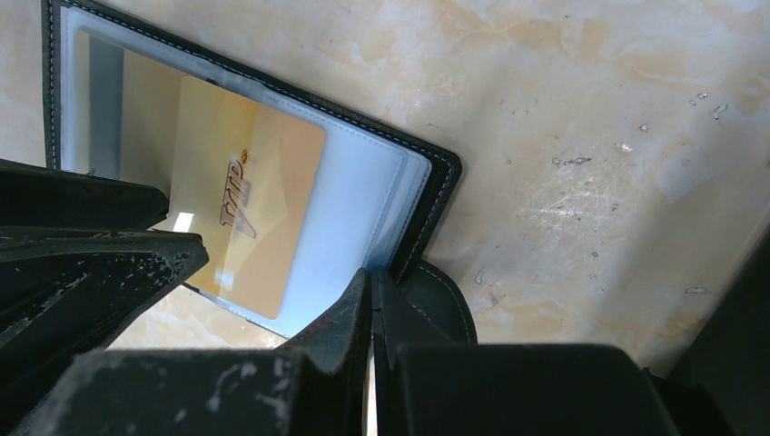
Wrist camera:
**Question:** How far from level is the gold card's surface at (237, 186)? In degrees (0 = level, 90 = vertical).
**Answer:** 4°.

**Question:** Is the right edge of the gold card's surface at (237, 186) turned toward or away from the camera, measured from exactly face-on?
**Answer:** Toward.

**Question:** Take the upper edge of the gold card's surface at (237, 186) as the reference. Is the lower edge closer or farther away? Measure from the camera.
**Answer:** Farther away.

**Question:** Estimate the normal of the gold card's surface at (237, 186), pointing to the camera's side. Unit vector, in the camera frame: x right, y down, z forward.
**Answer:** (-0.19, 0.30, -0.93)

